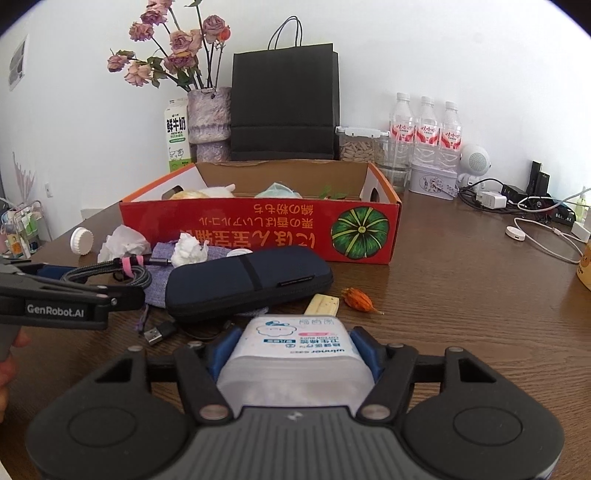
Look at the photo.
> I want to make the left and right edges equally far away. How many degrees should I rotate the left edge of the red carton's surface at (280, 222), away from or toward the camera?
turn it toward the camera by 10°
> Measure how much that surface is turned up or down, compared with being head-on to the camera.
down by 26°
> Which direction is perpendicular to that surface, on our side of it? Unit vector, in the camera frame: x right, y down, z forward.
[-0.11, 0.49, -0.87]
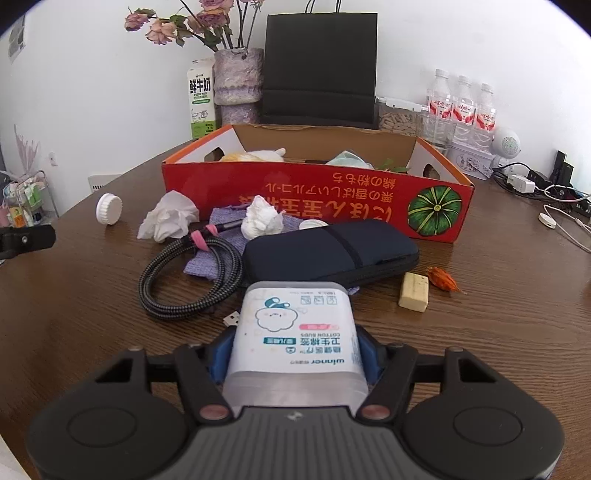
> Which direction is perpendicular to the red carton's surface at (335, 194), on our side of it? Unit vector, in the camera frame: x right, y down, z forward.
[-0.13, 0.59, -0.79]
